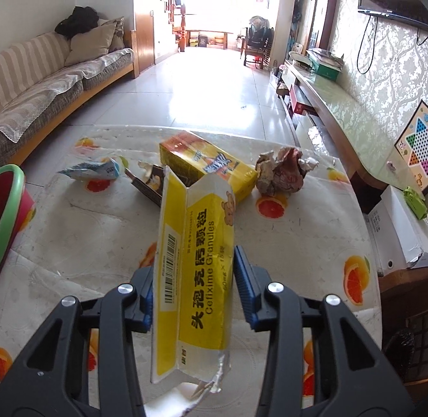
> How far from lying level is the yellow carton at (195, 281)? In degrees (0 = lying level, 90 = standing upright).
6 degrees
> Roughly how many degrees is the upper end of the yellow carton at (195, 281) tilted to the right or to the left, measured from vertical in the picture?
to the right by 4 degrees
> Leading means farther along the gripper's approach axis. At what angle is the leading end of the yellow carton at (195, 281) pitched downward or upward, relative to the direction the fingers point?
upward by 43 degrees
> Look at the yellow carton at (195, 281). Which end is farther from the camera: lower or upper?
the upper end
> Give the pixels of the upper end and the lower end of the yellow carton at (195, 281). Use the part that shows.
(202, 168) and (188, 390)
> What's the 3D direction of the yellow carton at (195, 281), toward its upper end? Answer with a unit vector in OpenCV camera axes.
x=0.02, y=-0.87, z=0.50
